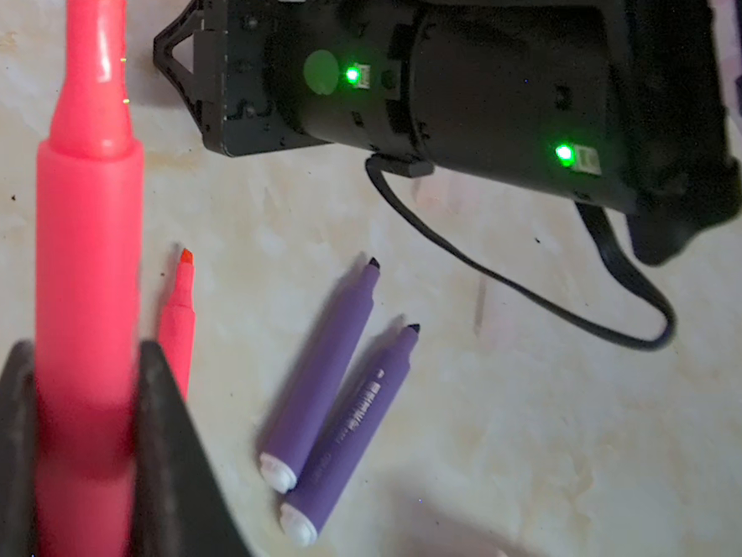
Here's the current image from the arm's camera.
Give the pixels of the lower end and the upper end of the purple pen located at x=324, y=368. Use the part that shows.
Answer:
x=270, y=486 and x=373, y=259
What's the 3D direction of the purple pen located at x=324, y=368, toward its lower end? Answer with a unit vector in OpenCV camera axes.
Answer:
[-0.35, 0.70, -0.62]
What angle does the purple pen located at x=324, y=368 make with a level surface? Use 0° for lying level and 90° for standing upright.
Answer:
0°.
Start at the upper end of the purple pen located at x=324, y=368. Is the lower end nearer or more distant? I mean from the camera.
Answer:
Nearer.
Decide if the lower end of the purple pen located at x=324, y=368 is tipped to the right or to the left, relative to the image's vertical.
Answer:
To the left.
